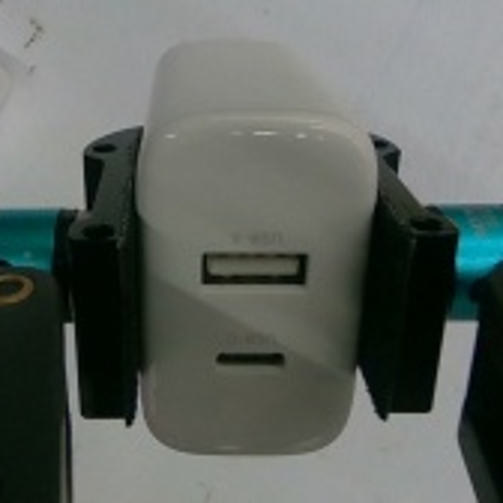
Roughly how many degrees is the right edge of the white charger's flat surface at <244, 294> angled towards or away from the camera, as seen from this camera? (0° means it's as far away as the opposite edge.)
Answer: Away by 8 deg.
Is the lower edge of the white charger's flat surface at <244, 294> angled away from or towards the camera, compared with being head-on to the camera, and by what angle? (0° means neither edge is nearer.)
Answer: Away by 31 deg.
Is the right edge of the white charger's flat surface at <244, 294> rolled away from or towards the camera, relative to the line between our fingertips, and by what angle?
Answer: 0 deg.
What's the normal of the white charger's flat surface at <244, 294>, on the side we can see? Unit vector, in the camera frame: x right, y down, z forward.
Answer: (0.13, 0.45, -0.88)
